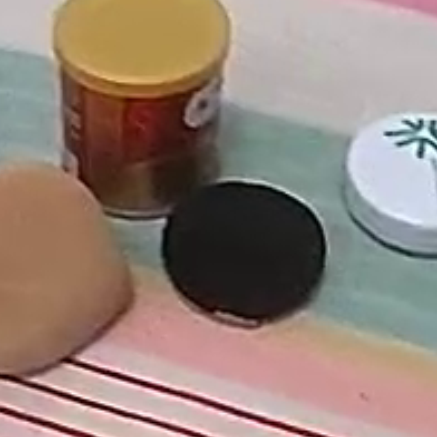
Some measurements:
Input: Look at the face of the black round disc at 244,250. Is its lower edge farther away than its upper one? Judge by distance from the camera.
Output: No.
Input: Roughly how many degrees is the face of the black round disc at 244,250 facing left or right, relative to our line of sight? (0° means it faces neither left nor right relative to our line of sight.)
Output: Right by 1 degree.
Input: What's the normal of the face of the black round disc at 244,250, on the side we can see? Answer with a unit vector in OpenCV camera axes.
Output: (0.00, -0.62, -0.78)
